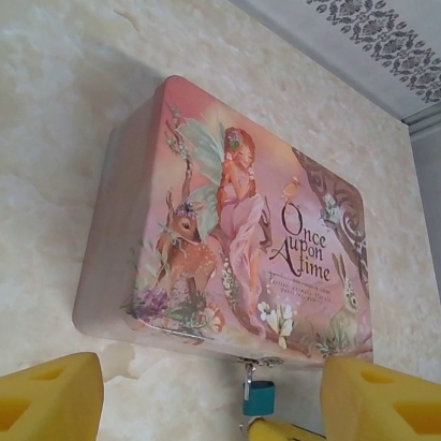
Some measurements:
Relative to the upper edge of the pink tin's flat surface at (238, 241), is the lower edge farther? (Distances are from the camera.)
no
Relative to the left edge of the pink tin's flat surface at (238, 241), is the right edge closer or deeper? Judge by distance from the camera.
deeper
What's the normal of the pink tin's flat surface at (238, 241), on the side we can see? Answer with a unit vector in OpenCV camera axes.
x=0.66, y=-0.26, z=-0.71
